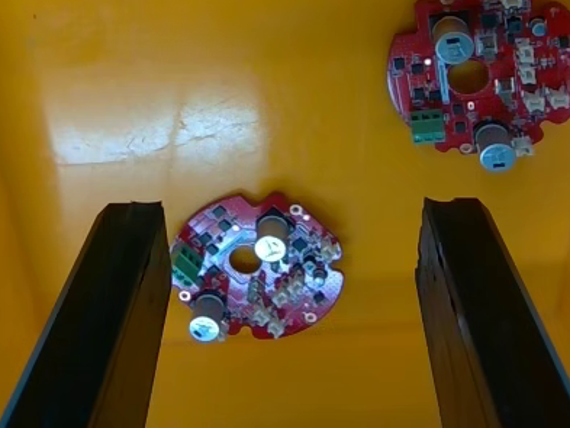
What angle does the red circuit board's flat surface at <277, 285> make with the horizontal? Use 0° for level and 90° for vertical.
10°

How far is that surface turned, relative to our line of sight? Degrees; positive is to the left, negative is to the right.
6

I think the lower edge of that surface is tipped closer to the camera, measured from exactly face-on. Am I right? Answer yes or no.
No

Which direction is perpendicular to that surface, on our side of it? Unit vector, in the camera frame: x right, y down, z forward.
x=-0.06, y=0.61, z=-0.79

